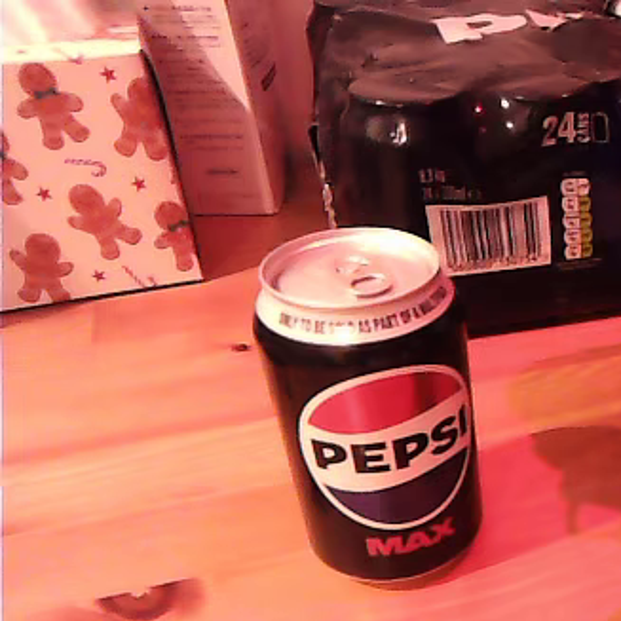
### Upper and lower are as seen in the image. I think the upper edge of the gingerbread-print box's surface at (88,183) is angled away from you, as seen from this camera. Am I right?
No.

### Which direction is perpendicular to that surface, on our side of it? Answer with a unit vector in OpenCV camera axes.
[0.16, 0.44, -0.88]

